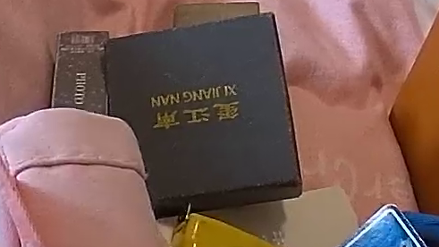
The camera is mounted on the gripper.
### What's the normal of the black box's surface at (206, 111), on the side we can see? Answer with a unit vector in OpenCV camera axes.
[-0.11, -0.32, -0.94]

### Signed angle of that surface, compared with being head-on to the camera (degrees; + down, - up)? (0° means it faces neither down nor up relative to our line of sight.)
-20

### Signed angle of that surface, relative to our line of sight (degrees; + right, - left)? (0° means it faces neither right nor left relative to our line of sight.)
-8

